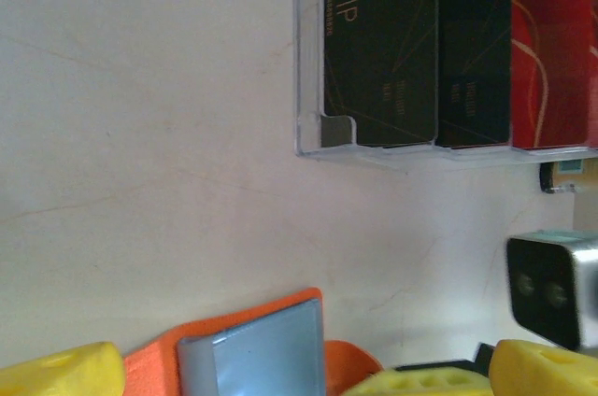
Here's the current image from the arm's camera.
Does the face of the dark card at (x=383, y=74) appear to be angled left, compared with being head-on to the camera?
yes
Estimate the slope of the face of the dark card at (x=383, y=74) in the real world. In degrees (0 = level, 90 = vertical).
72°
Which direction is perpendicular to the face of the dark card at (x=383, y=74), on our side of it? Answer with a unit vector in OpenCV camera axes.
[-0.50, -0.06, -0.86]
